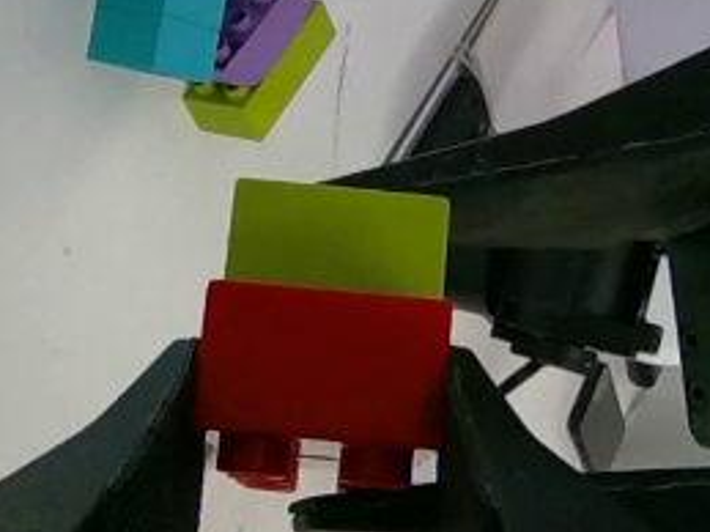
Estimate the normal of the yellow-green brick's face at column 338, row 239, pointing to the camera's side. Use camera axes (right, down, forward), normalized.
(0.00, -0.21, -0.98)
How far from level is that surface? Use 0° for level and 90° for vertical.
64 degrees.
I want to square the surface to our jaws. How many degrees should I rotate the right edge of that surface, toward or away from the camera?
Turn it toward the camera by 1 degree.
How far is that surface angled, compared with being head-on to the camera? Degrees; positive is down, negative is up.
-14
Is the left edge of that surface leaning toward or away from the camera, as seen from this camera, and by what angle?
Away by 1 degree.
